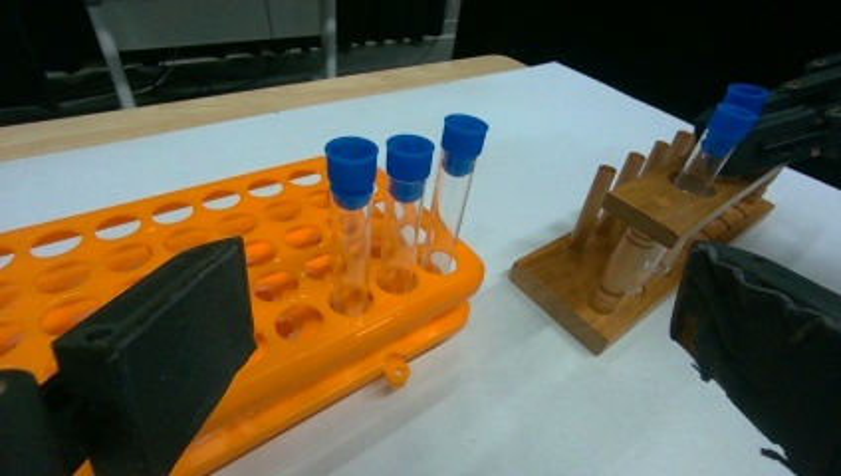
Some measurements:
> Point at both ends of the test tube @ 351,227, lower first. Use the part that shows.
349,316 and 352,137
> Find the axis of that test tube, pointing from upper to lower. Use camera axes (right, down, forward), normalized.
[-0.12, 0.73, 0.67]
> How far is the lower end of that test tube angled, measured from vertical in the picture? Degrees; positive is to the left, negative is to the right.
1
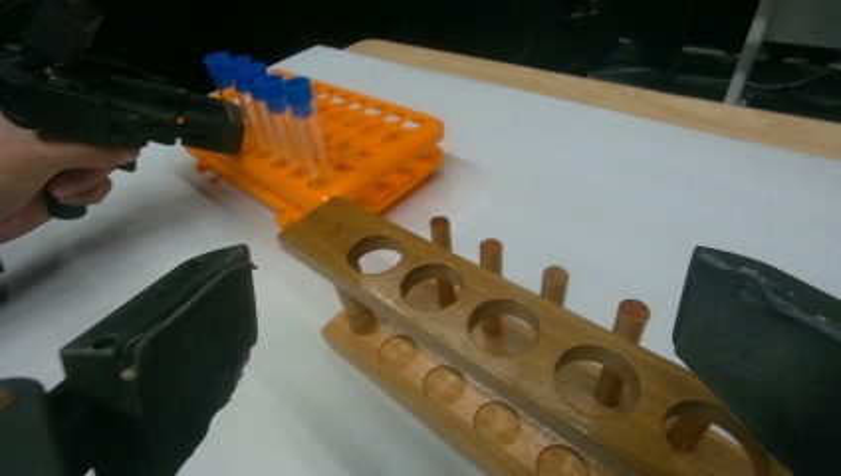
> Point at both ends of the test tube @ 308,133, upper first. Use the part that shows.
294,77 and 322,185
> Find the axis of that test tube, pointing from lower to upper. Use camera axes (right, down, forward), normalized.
[-0.04, -0.68, -0.73]
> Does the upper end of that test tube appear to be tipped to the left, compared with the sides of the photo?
yes
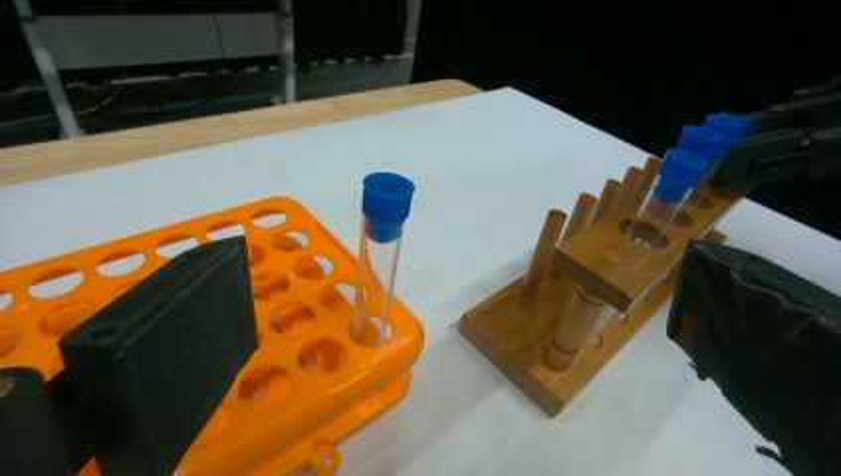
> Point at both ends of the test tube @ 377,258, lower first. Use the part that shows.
367,346 and 387,172
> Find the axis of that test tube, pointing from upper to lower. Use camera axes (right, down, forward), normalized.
[-0.15, 0.80, 0.58]
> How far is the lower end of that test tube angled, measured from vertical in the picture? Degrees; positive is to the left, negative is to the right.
7
